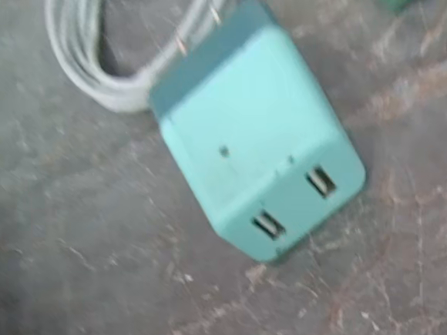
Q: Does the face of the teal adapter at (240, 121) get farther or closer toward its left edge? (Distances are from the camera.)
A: Farther.
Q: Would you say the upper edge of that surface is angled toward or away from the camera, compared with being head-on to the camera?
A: Away.
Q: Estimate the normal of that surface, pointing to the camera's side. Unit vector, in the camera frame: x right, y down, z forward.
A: x=-0.54, y=-0.43, z=-0.73
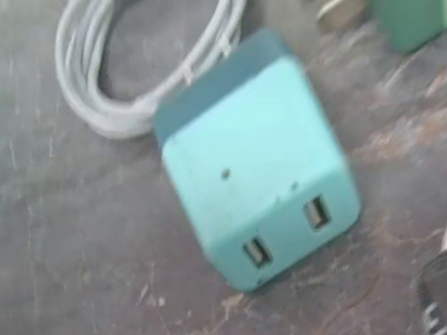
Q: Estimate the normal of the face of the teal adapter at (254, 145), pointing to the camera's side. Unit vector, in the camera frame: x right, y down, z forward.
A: x=-0.39, y=-0.55, z=-0.74
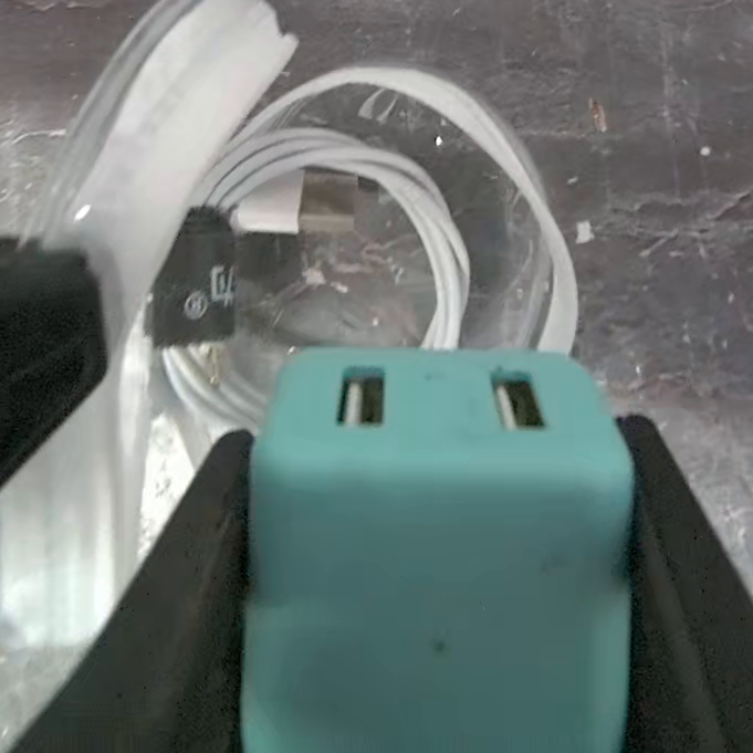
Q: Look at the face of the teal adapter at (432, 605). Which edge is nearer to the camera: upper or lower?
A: Upper.
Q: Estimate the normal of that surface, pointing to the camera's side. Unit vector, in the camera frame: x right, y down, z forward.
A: x=-0.02, y=0.38, z=-0.93
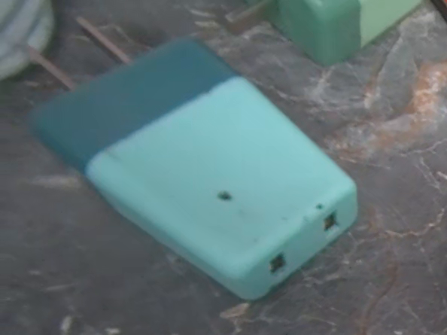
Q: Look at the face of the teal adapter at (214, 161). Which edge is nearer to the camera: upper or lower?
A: Lower.
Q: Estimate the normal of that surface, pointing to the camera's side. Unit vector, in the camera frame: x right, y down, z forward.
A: x=-0.07, y=-0.43, z=-0.90
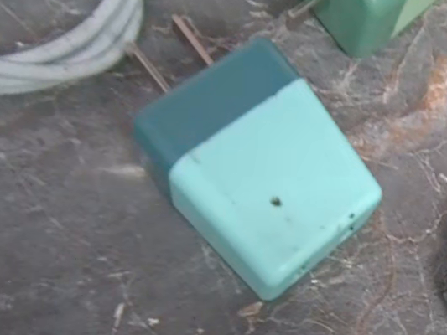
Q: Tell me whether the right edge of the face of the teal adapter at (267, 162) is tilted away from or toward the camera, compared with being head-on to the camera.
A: Away.
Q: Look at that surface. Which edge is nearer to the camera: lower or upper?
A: Lower.
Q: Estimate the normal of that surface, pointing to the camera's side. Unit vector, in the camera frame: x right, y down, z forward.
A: x=0.07, y=-0.37, z=-0.93
